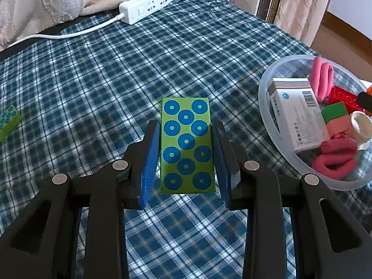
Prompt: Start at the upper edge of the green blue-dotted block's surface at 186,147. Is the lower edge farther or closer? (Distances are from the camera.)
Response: Closer.

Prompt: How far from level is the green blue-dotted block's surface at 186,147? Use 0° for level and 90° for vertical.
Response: 15°.

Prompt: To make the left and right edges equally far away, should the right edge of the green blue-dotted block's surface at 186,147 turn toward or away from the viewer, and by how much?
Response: Turn it 4° toward the viewer.

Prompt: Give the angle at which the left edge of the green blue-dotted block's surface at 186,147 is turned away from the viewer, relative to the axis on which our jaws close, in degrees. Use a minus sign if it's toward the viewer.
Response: -2

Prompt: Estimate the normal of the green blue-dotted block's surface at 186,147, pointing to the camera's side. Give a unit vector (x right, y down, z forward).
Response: (0.06, -0.22, -0.97)

